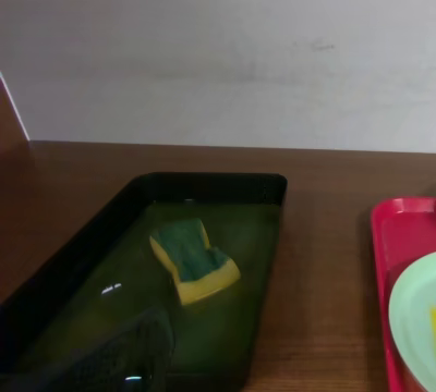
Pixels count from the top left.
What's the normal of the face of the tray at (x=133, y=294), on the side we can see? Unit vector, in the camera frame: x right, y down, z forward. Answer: x=-0.14, y=-0.86, z=-0.49
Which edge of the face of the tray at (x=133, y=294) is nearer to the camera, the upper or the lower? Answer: the lower edge
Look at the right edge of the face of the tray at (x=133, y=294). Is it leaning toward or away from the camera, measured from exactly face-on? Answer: toward the camera
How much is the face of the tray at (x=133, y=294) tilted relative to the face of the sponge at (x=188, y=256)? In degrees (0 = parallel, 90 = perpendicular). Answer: 8°
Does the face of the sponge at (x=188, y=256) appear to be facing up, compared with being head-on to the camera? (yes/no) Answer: yes
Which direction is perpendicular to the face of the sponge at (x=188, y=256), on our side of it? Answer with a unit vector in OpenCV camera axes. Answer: x=-0.05, y=-0.81, z=-0.58
